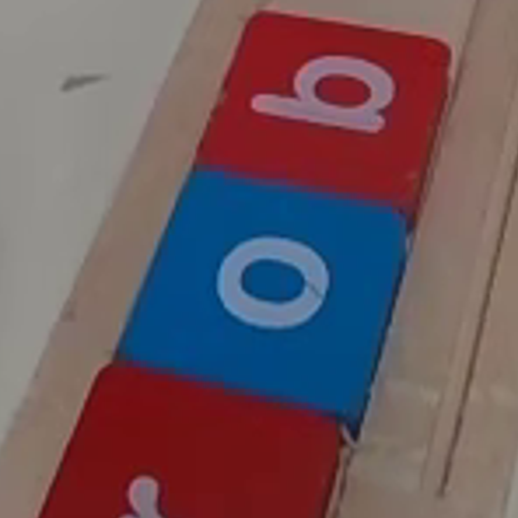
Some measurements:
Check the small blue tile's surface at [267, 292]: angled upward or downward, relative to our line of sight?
Upward.

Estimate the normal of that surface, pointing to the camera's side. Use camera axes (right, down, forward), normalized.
(-0.04, -0.55, -0.83)

